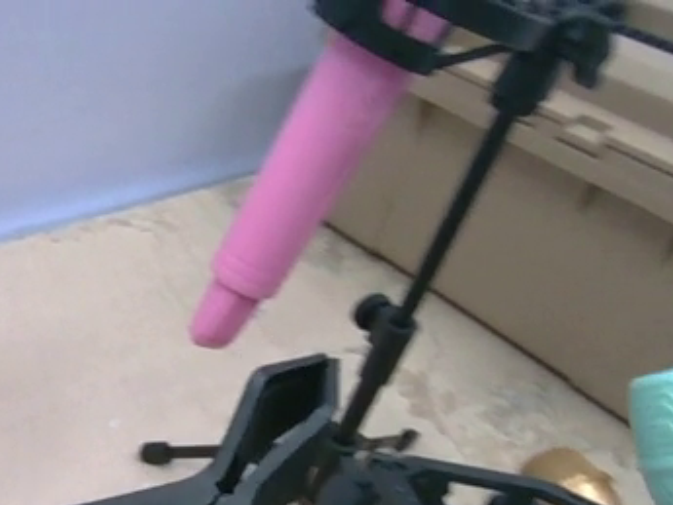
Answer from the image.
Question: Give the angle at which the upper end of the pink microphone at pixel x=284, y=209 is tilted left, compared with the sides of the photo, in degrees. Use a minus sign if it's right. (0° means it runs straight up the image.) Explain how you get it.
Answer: Ends: upper x=374, y=50; lower x=205, y=347
Result: -30

